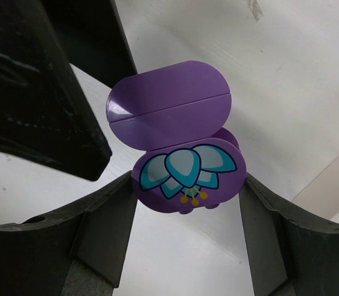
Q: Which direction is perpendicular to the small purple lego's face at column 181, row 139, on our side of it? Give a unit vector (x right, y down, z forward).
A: (-0.16, 0.32, -0.94)
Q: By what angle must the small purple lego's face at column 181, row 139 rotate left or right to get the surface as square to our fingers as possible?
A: Turn it right by 3°
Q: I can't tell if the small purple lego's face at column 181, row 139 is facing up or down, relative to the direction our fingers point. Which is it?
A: Up
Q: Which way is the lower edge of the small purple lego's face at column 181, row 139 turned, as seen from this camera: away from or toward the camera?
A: Away
